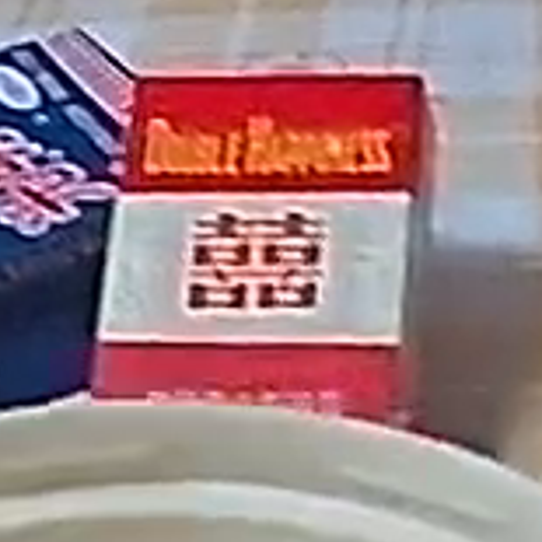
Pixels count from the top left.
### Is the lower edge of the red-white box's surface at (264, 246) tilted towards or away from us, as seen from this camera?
Towards.

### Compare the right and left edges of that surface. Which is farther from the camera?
Left.

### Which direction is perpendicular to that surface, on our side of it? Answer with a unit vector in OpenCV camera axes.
(-0.18, -0.45, -0.88)

